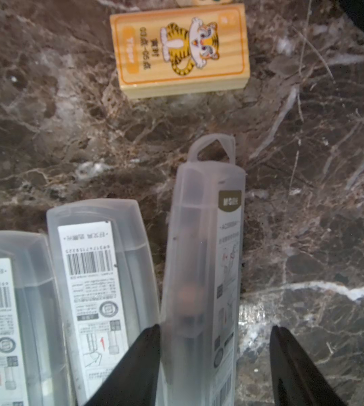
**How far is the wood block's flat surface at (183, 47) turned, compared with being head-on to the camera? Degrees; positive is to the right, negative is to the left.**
-4

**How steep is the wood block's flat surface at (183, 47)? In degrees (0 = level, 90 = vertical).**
0 deg

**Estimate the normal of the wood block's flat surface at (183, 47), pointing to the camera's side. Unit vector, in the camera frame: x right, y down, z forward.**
x=-0.08, y=0.08, z=-0.99

